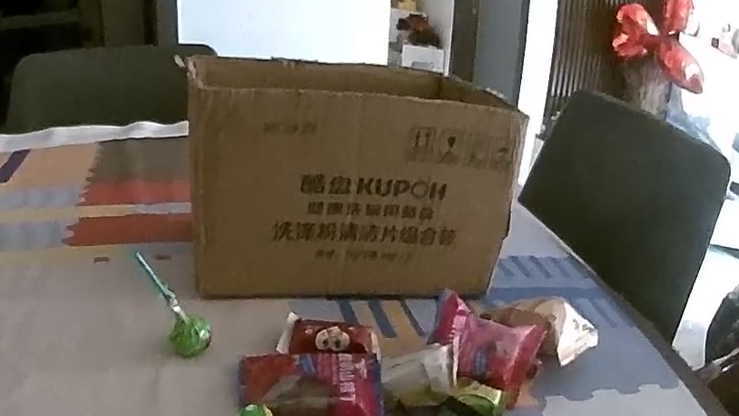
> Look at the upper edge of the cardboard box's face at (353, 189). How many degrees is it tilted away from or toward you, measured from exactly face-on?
Toward by 23 degrees.
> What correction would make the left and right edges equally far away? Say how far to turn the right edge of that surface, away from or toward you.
Turn it toward me by 16 degrees.
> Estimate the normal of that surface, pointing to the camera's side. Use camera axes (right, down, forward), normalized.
(0.27, 0.41, -0.87)
